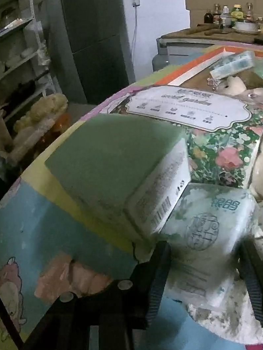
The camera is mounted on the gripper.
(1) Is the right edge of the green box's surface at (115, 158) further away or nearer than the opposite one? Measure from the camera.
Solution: nearer
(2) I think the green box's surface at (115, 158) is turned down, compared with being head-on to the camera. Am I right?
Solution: no
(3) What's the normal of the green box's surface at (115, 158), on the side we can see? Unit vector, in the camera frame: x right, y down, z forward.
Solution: x=-0.36, y=-0.60, z=-0.72
